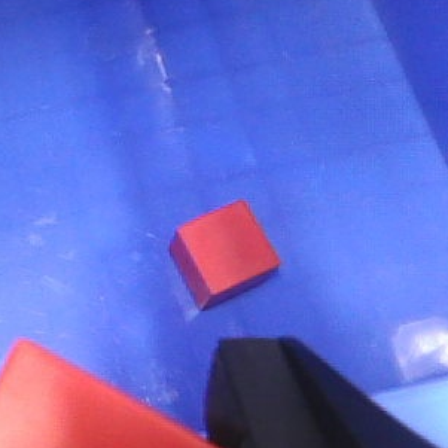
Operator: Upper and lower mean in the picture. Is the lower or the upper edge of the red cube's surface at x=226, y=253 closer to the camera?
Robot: lower
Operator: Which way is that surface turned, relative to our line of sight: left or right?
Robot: right
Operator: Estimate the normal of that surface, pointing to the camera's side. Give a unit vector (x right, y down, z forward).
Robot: x=0.21, y=-0.31, z=-0.93
